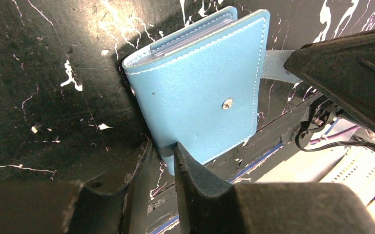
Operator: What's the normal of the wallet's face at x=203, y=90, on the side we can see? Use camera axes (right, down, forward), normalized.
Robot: [0.51, 0.61, -0.61]
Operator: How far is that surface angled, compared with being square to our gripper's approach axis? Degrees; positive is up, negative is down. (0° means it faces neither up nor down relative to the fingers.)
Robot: 8
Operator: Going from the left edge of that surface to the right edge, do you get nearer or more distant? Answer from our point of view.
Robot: More distant
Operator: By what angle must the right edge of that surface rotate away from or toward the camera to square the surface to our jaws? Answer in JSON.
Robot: {"turn": "toward", "degrees": 26}
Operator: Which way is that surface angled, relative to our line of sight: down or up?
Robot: Down
